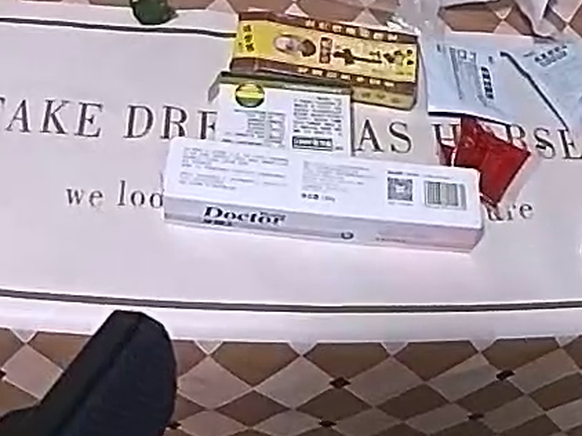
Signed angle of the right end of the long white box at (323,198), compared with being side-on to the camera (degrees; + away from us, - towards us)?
2
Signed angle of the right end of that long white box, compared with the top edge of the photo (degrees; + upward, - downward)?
-6
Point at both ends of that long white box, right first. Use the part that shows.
(483,214) and (163,178)
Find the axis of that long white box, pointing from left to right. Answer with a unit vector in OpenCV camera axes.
x=0.99, y=0.10, z=0.00
